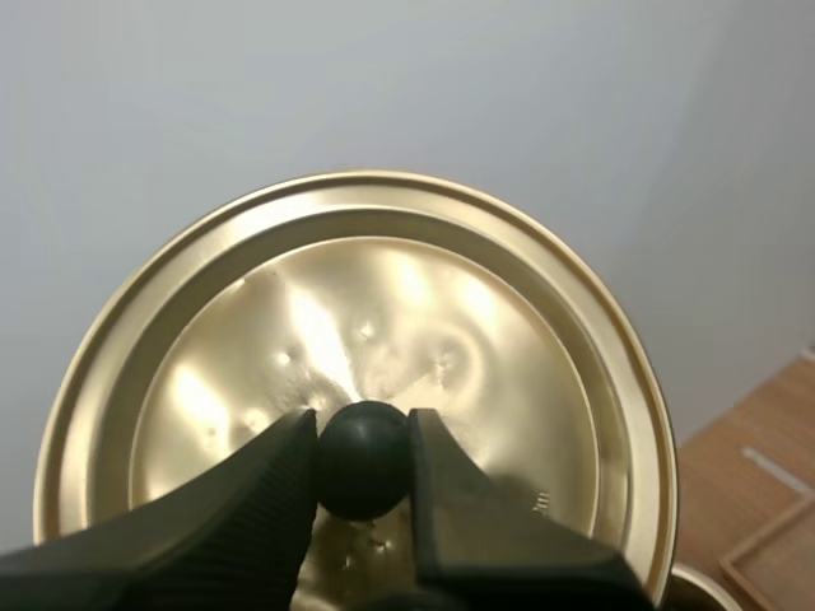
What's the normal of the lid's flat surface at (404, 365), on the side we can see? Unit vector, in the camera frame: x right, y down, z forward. [-0.03, -0.22, -0.97]
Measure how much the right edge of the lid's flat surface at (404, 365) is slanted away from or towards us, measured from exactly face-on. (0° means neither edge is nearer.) 2 degrees towards
